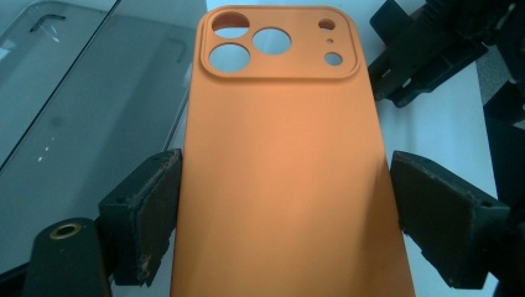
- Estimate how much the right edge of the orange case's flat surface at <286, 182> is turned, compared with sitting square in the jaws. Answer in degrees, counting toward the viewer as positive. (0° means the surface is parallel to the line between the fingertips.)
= -2
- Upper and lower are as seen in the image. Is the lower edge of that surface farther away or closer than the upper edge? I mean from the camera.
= Closer
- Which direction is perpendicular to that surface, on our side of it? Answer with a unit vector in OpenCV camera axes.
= (0.03, -0.36, -0.93)
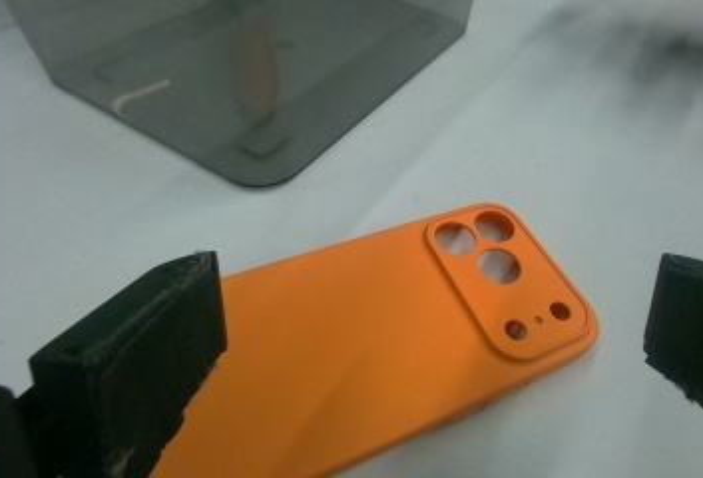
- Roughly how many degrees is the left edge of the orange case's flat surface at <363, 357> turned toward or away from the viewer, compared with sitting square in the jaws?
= Toward the viewer by 4°
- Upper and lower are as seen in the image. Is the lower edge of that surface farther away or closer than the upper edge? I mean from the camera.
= Closer
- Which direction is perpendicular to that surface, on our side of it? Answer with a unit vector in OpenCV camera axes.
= (0.00, -0.60, -0.80)
